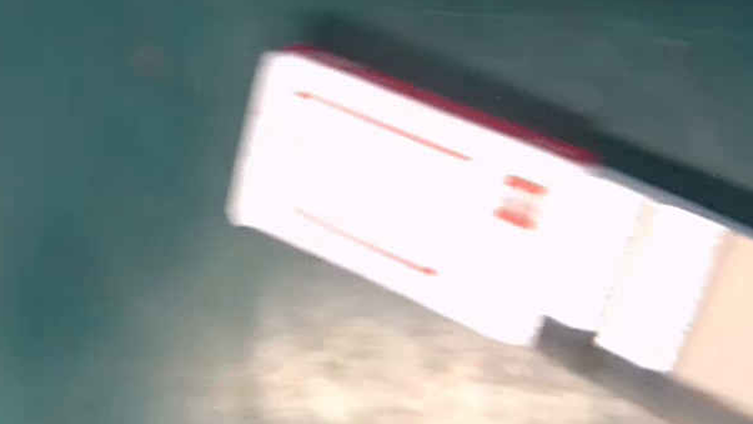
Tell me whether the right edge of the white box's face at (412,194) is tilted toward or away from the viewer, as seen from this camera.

toward the viewer

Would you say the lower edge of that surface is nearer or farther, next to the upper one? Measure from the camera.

farther

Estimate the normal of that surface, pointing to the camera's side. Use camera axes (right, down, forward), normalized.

(-0.33, 0.27, -0.90)

